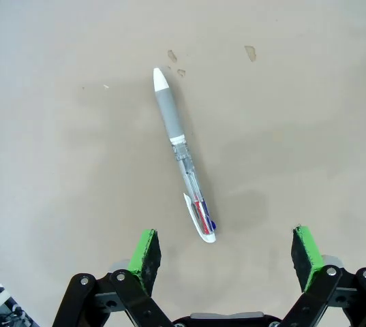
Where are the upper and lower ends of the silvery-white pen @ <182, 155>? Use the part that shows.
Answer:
<157, 67> and <209, 243>
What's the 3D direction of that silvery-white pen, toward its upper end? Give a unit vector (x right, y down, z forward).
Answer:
x=-0.28, y=-0.93, z=-0.26
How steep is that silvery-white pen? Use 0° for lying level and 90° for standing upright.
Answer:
1°
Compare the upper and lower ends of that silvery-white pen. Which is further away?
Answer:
lower
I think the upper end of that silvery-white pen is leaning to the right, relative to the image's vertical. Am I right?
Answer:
no
